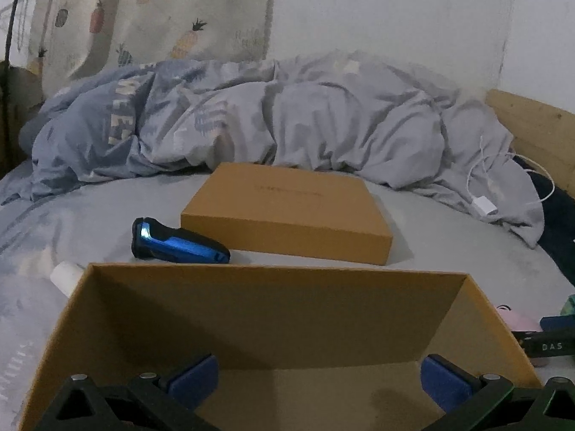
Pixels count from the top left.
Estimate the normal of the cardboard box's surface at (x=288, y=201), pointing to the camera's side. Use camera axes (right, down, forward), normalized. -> x=0.11, y=-0.89, z=-0.44
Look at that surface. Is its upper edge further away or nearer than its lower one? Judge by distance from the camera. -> further away
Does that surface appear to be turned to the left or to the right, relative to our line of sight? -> to the right
